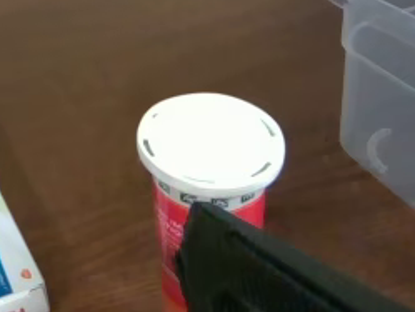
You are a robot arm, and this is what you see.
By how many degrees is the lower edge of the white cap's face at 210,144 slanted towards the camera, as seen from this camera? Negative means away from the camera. 38
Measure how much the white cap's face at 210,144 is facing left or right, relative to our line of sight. right by 2 degrees
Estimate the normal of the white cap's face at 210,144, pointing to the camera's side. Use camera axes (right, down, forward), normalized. (0.03, -0.59, -0.80)
